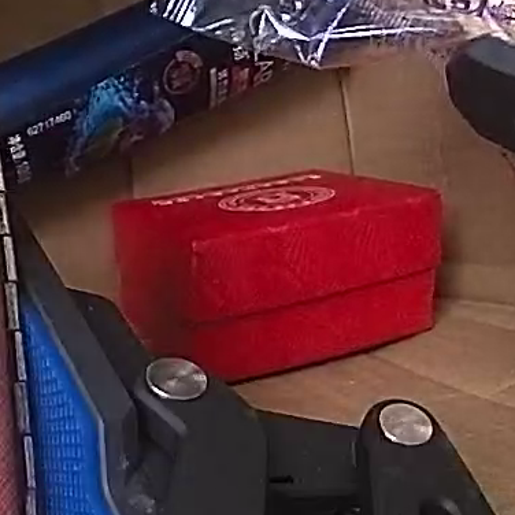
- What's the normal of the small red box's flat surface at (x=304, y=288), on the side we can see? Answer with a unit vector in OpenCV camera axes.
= x=0.44, y=0.20, z=-0.88
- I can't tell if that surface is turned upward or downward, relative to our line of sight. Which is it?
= down
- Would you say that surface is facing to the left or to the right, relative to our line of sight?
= right
